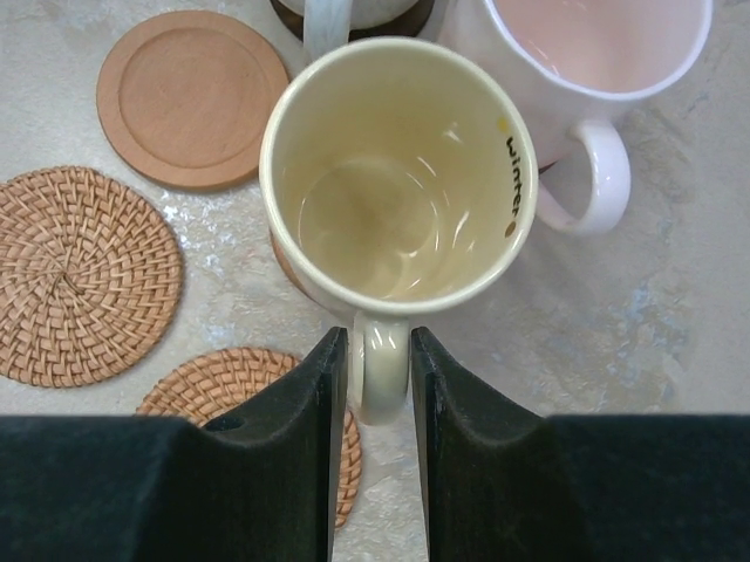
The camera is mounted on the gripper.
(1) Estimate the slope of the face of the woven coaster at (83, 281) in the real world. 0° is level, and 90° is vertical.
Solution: 1 degree
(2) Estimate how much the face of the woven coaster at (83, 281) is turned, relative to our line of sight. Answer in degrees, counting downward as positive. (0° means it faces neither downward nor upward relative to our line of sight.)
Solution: -7
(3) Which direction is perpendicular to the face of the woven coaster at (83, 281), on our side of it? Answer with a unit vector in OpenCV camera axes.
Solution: x=0.14, y=-0.11, z=-0.98
